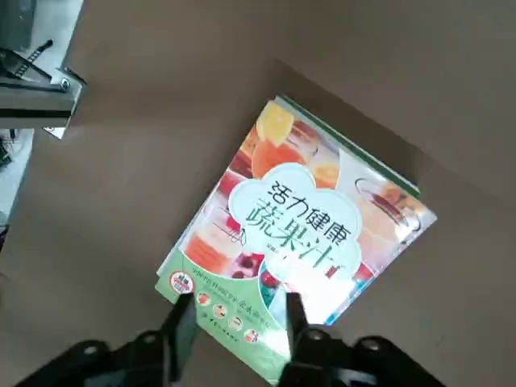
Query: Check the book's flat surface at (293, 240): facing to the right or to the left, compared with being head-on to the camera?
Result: to the left
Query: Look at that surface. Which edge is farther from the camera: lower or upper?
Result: the lower edge
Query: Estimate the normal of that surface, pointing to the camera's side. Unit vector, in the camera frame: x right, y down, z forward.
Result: x=-0.25, y=0.25, z=-0.93
